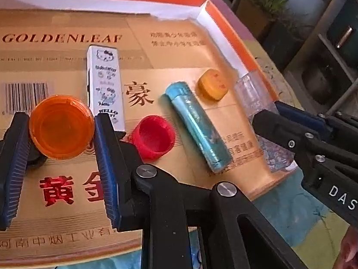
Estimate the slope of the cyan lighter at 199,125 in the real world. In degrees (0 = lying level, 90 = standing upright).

3 degrees

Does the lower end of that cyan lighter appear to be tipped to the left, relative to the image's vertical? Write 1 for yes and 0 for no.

0

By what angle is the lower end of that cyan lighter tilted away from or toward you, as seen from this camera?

9 degrees toward me

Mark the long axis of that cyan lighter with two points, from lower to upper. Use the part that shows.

223,169 and 173,82

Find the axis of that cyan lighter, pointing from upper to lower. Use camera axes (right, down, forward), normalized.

[0.49, 0.86, -0.16]

